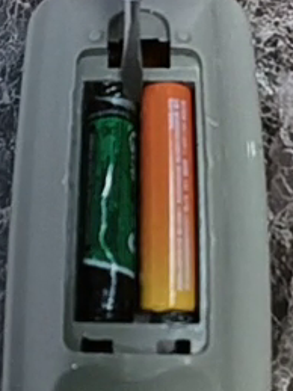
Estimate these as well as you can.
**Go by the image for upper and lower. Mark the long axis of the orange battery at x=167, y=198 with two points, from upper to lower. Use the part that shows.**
x=165, y=83 and x=167, y=313

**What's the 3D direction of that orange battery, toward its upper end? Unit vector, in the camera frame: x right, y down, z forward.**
x=0.00, y=-0.97, z=0.26

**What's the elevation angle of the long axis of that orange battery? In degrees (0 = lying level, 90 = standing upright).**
1 degree

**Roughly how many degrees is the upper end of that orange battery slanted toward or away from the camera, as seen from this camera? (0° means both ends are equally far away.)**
away from the camera by 15 degrees

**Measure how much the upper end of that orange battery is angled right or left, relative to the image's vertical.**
0 degrees

